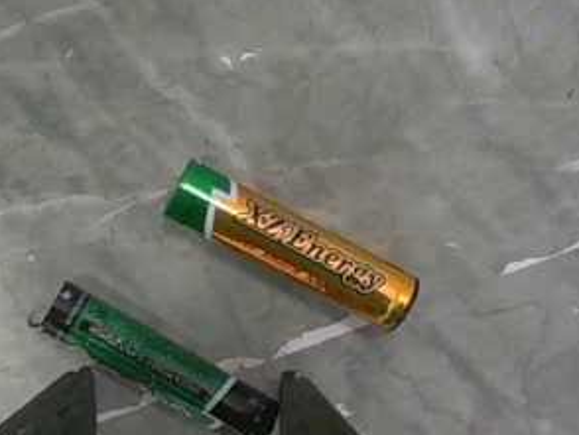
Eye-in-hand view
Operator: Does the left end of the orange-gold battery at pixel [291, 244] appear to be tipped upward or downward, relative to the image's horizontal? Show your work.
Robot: Ends: left [174, 184]; right [410, 306]
Result: Up.
